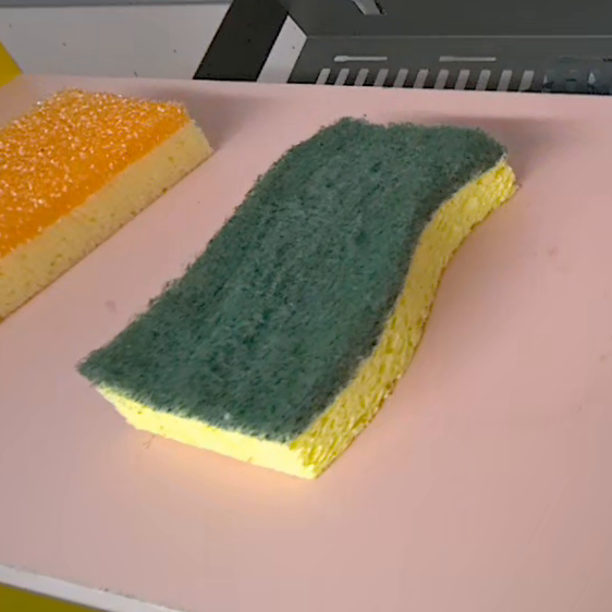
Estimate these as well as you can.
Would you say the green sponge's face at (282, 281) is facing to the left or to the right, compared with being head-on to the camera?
To the left.

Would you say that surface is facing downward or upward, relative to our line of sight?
Upward.

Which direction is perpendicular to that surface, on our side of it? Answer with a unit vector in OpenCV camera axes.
x=-0.42, y=-0.67, z=-0.61

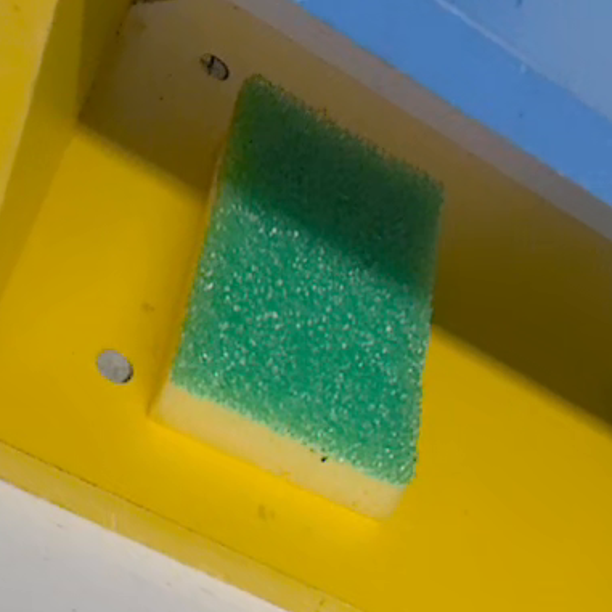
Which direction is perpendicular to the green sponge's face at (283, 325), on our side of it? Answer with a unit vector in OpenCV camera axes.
x=0.44, y=-0.64, z=-0.63

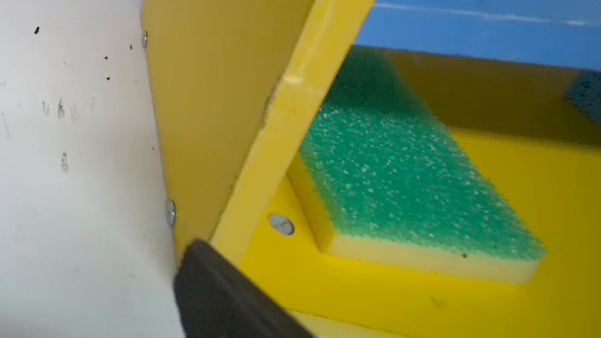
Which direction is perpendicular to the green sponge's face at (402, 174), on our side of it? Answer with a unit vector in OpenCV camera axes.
x=0.37, y=-0.64, z=-0.67

